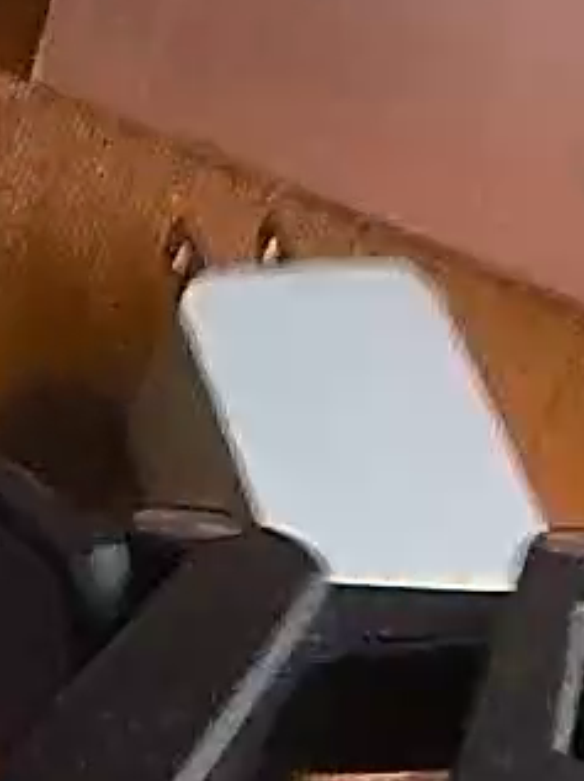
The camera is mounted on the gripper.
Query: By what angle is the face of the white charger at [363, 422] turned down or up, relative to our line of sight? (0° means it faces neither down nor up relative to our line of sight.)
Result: up by 40 deg
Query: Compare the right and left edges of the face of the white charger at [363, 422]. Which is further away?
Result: the right edge
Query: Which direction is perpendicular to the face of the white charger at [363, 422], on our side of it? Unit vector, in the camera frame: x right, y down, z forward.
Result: (0.36, -0.60, -0.71)
